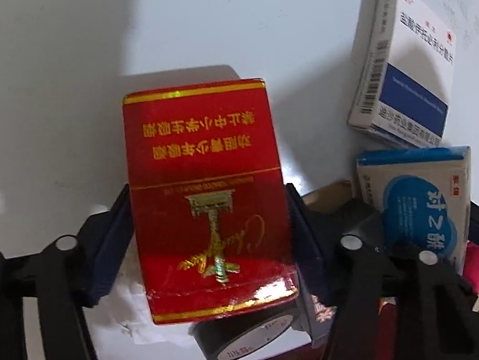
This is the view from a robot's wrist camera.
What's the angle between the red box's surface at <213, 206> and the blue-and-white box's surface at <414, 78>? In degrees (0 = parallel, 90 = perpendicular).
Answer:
17 degrees
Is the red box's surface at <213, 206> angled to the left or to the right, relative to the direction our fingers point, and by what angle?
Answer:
4 degrees right
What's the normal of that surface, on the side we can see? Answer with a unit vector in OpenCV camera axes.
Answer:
(0.18, -0.03, -0.98)
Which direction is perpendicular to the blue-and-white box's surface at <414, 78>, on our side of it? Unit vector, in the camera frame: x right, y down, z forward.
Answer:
(0.20, 0.27, -0.94)
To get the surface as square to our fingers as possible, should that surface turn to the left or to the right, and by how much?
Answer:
turn it 5 degrees left
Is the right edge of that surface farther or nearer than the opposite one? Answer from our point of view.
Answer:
farther
